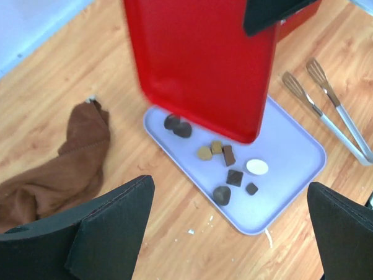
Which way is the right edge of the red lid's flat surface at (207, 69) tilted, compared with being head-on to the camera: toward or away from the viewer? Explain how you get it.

Normal (right, down, forward): [-0.57, 0.58, -0.57]
Result: toward

